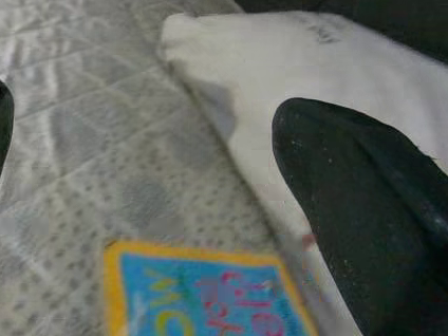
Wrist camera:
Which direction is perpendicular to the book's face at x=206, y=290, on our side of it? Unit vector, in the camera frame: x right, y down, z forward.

x=0.37, y=-0.74, z=-0.55

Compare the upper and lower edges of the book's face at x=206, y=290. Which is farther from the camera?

Upper

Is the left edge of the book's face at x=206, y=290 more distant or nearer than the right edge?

Nearer

